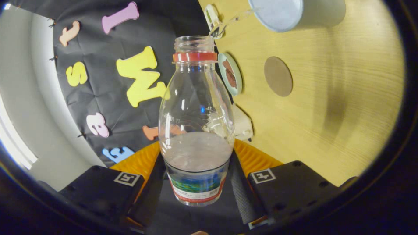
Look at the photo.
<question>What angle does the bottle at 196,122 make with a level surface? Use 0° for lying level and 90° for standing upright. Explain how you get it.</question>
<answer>Ends: lower 201,206; upper 192,35
Axis, upper to lower (right, down, forward): (0.04, 0.97, 0.24)
Up: (-0.96, 0.26, 0.02)
Result: 13 deg</answer>
